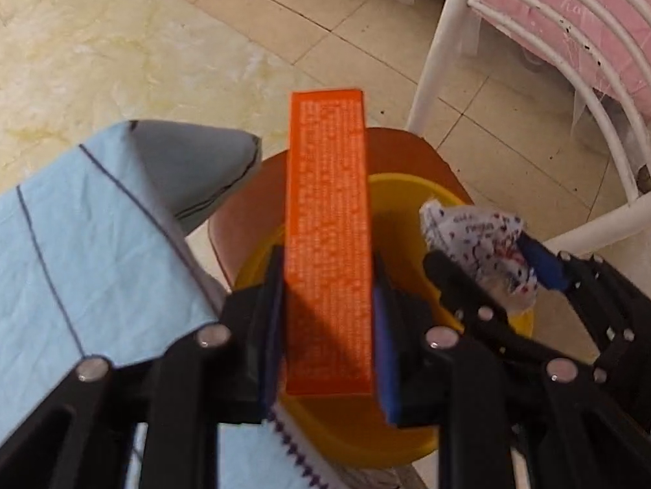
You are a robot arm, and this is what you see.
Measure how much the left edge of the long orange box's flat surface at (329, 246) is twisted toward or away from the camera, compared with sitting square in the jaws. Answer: away from the camera by 4°
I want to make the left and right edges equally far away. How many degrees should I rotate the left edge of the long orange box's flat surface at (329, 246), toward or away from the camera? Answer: turn it toward the camera by 3°
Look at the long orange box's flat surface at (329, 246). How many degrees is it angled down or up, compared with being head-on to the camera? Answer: up by 10°
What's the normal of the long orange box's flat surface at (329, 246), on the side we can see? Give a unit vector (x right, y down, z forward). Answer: [-0.06, -0.18, -0.98]
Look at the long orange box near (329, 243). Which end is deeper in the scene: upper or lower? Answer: the upper end
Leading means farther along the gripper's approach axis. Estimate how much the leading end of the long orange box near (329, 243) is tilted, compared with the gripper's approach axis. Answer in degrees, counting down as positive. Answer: -53
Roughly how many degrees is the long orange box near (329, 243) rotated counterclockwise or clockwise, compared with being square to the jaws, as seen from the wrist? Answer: 0°
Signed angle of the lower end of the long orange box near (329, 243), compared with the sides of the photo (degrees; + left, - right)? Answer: 0
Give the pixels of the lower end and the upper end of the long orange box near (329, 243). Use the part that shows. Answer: (328, 395) and (329, 89)
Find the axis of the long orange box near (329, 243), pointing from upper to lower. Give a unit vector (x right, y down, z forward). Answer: [0.00, 0.98, -0.19]
